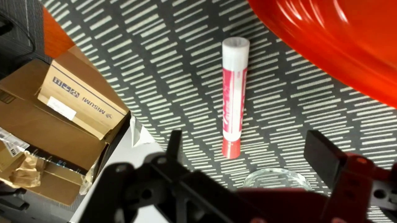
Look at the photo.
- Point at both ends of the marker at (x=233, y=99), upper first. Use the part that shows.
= (x=236, y=37) and (x=230, y=158)
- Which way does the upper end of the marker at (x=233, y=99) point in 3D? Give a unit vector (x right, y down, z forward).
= (-0.06, -0.75, -0.65)
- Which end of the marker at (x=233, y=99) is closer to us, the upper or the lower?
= The upper end
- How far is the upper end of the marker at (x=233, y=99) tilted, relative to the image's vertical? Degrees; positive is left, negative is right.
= -3
